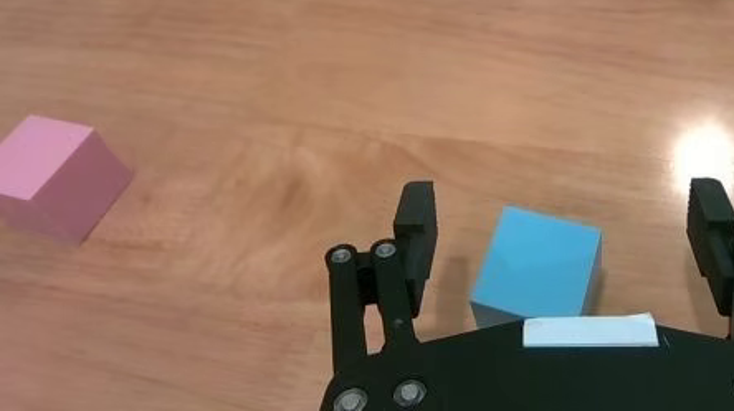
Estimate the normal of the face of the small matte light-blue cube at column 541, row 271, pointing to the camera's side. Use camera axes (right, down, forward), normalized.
(-0.25, -0.56, -0.79)

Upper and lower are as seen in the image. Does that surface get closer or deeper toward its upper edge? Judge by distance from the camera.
deeper

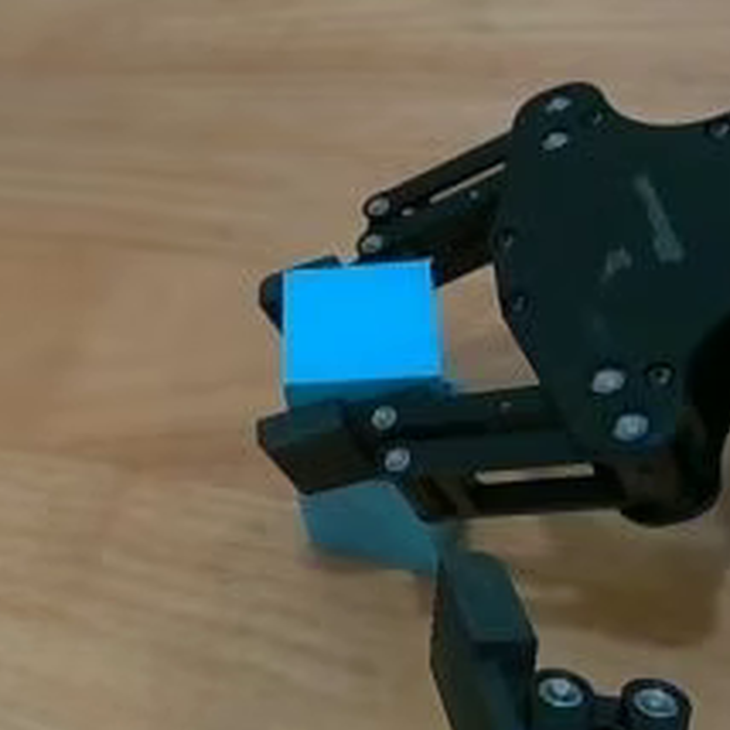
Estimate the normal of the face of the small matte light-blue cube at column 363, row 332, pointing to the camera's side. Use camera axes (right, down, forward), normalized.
(-0.13, -0.62, -0.77)

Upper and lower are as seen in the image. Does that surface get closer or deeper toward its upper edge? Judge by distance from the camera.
deeper

